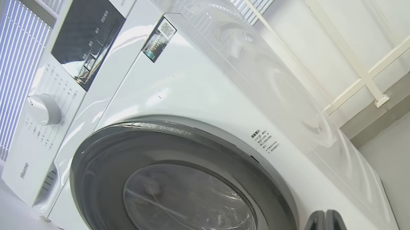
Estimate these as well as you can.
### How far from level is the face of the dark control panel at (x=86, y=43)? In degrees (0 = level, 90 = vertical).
83°.

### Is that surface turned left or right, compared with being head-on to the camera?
Left.

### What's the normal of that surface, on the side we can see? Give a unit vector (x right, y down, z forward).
(-0.50, 0.22, -0.84)

